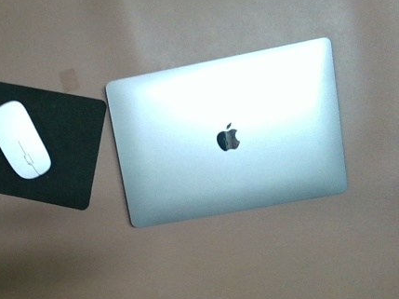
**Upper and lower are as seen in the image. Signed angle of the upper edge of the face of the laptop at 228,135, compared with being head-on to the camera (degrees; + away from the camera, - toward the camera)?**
-1

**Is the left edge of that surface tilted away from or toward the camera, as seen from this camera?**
Toward

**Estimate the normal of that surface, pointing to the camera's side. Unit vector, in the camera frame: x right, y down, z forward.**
[0.18, 0.06, -0.98]

